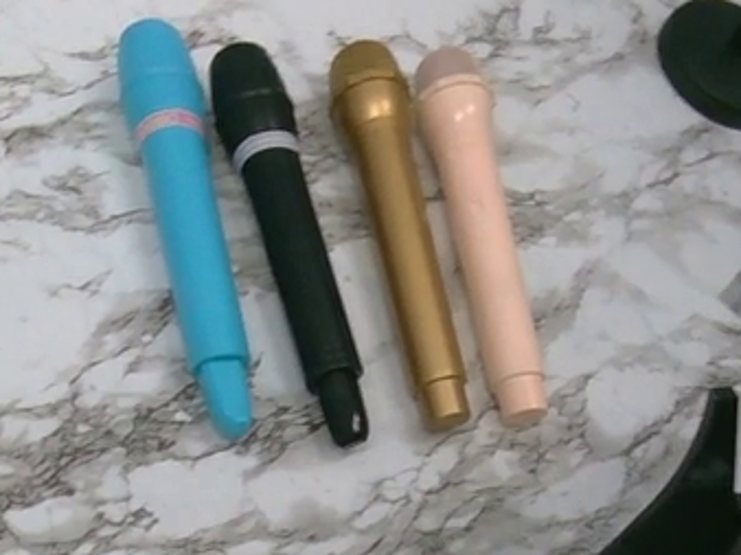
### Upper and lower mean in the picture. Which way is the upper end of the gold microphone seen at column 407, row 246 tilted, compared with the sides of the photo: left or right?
Left

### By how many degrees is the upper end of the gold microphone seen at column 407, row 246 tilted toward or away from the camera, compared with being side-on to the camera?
Away from the camera by 30 degrees

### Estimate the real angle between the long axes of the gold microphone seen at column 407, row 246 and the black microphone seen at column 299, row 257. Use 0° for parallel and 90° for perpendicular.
6 degrees

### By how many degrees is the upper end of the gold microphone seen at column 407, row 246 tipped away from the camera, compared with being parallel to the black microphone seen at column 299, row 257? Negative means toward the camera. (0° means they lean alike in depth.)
3

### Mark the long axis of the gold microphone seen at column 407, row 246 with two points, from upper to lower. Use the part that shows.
column 359, row 41 and column 449, row 429

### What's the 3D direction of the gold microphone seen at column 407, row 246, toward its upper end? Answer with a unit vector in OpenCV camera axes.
x=-0.20, y=-0.86, z=0.47

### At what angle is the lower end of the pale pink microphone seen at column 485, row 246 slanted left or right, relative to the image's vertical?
Right by 13 degrees

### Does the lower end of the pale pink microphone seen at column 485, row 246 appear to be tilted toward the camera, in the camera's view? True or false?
True

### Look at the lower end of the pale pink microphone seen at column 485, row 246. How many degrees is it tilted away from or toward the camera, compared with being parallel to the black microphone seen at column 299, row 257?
Toward the camera by 4 degrees

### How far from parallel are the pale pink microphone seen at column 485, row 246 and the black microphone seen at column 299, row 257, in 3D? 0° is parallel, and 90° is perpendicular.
7 degrees

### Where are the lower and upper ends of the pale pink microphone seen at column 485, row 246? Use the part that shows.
column 526, row 424 and column 439, row 49

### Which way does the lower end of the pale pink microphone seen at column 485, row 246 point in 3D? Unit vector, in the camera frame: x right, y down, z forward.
x=0.18, y=0.87, z=-0.47

